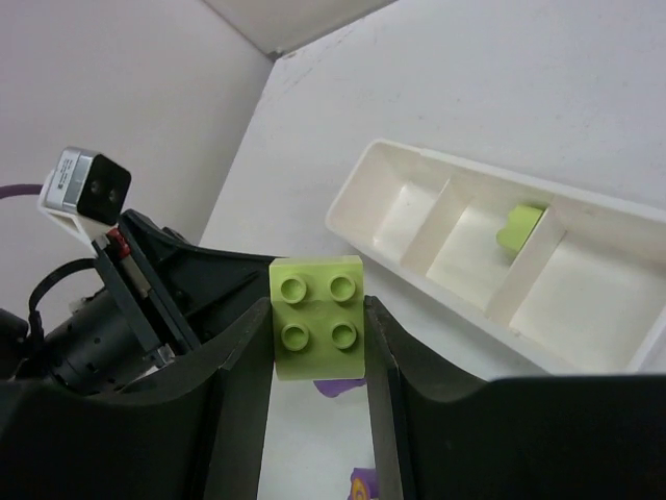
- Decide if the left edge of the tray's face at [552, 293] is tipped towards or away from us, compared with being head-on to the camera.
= Away
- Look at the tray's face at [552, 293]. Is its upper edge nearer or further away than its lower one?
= Further away
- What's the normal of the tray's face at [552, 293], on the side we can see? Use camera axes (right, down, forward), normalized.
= x=-0.69, y=-0.36, z=-0.63
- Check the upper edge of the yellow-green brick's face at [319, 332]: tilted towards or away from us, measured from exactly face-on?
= Towards
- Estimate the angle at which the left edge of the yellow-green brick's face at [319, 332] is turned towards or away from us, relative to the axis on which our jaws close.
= Towards by 1 degree
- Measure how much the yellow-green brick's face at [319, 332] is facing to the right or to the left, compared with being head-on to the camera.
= Left by 2 degrees
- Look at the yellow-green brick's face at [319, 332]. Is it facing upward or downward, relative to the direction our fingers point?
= Up
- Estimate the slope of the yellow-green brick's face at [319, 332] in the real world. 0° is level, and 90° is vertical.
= 53 degrees
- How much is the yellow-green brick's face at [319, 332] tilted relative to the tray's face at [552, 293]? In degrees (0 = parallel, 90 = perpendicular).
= 53 degrees
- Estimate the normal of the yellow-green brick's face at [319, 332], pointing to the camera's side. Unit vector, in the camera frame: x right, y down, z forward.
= x=0.00, y=0.07, z=-1.00
